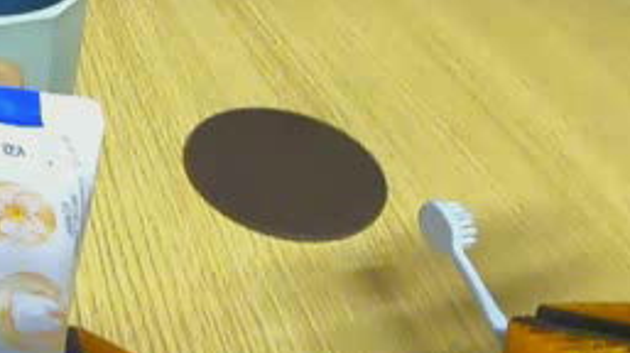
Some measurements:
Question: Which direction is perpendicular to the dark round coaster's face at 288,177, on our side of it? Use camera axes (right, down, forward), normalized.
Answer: x=0.32, y=-0.70, z=-0.64

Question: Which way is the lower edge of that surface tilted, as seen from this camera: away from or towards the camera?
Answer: towards the camera

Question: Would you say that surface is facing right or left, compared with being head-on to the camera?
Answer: right

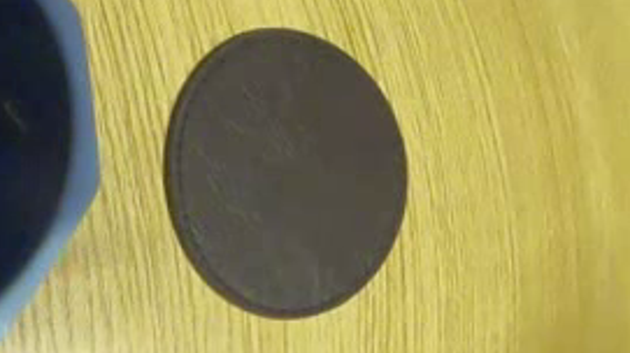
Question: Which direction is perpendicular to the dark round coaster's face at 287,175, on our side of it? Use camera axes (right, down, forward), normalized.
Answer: x=0.60, y=-0.07, z=-0.80

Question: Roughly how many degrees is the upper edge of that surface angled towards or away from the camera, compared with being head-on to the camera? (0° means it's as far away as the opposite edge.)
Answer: away from the camera by 5°

